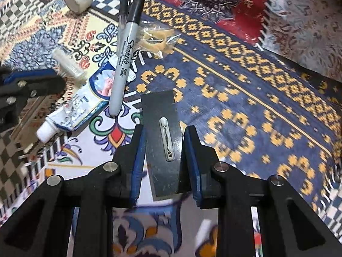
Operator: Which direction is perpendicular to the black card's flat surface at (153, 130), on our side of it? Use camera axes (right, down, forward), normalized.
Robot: (0.00, -0.36, -0.93)
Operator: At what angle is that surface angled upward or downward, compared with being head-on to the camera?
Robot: 20° upward
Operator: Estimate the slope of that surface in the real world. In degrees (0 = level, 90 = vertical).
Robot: 4°
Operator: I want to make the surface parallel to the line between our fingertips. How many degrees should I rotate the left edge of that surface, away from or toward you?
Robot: Turn it 3° toward me
